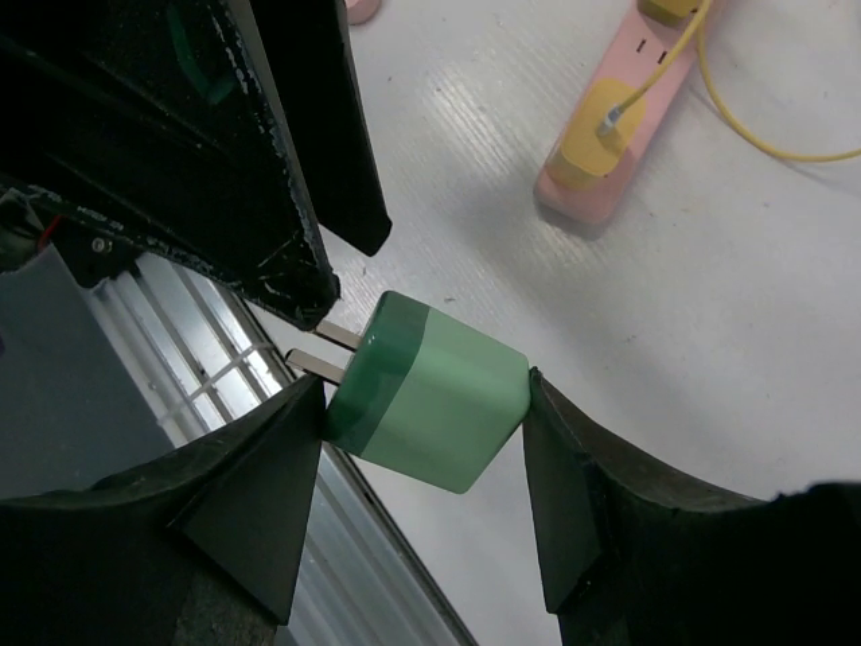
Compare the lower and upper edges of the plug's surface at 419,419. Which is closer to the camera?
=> upper
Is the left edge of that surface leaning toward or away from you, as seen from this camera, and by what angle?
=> 6 degrees away
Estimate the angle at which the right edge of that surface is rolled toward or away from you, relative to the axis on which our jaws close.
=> 2 degrees toward
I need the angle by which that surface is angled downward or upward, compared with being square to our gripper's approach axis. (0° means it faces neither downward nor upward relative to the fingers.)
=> 25 degrees up
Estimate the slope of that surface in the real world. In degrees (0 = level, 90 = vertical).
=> 29 degrees
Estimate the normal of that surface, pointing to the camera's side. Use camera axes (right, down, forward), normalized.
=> [-0.07, 0.43, -0.90]
